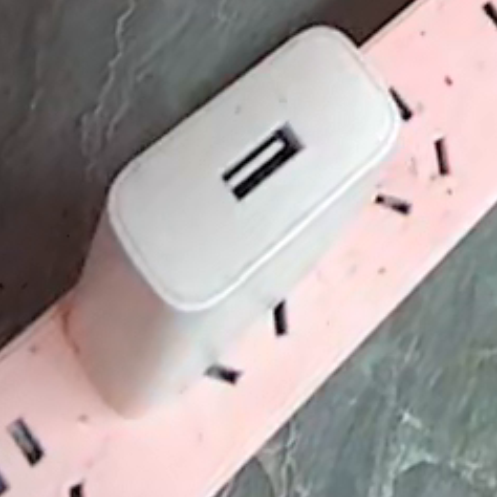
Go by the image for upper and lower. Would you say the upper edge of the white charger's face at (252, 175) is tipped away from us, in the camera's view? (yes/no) yes
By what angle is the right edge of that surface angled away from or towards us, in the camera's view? 9 deg away
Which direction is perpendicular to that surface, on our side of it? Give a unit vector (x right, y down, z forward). (0.15, -0.28, -0.95)
